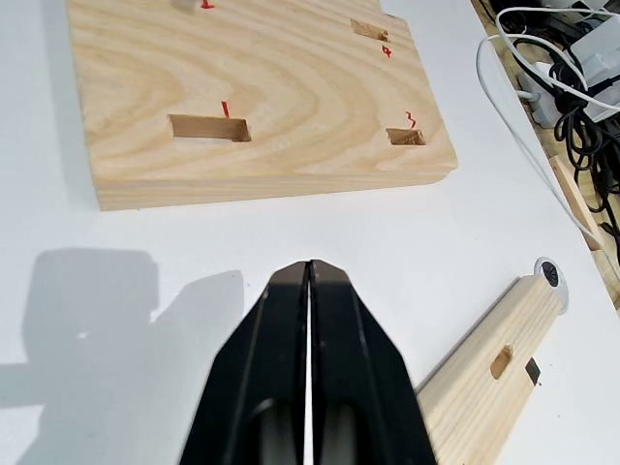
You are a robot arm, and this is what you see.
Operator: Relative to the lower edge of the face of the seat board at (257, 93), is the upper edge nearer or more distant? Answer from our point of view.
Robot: More distant.
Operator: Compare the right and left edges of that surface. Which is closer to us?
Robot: The left edge.
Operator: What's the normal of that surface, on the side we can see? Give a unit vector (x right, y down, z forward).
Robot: (0.44, -0.32, -0.84)
